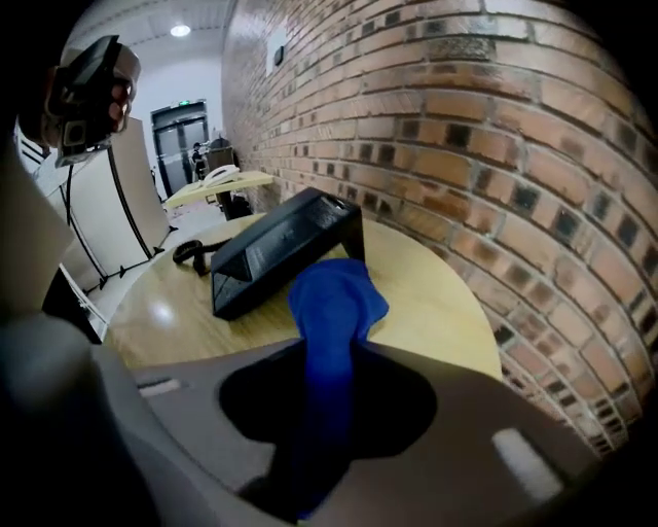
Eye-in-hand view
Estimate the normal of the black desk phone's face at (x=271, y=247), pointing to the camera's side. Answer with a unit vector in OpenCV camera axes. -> x=-0.27, y=-0.57, z=-0.77
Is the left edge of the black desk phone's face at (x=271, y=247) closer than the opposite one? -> No.
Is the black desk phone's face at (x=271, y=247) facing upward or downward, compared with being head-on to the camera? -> Up.
